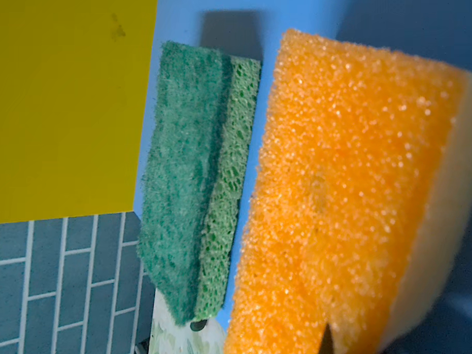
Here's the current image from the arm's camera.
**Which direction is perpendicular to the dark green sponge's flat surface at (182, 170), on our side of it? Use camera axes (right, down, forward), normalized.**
x=-0.87, y=0.03, z=-0.50

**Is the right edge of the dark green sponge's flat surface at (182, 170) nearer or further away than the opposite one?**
Nearer.

